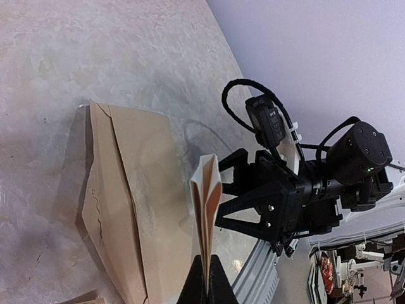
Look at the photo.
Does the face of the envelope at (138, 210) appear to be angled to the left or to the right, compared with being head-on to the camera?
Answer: Right.
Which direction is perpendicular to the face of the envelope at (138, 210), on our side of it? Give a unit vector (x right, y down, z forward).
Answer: x=0.78, y=-0.28, z=-0.57
